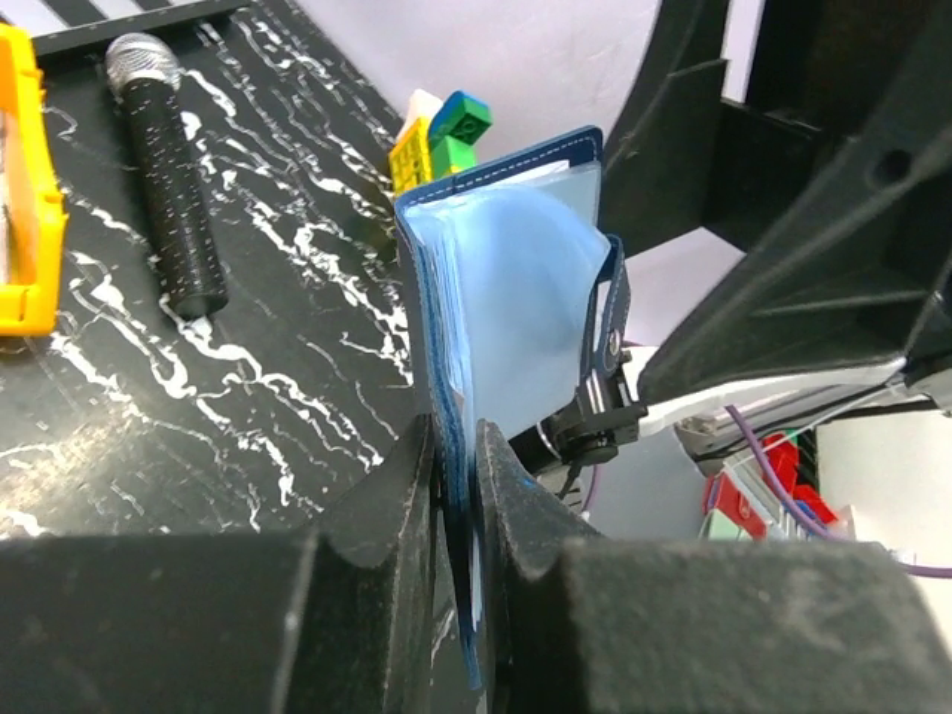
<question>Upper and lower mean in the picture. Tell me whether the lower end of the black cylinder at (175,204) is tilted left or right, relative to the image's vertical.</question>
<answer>right</answer>
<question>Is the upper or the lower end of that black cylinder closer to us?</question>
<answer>lower</answer>
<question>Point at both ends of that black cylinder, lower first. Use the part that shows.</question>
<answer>(201,316) and (146,78)</answer>
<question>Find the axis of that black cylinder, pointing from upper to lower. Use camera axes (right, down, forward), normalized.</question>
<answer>x=0.31, y=0.93, z=-0.21</answer>
